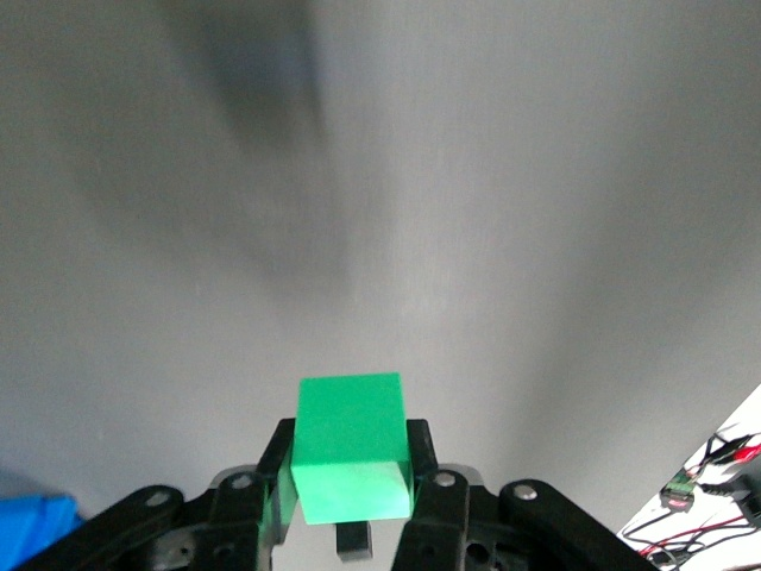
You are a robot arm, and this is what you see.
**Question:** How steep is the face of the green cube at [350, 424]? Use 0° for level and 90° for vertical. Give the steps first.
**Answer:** Normal (right, down, forward): x=0.00, y=-0.80, z=-0.60
Up: x=0.08, y=0.68, z=-0.73
Result: 84 degrees.

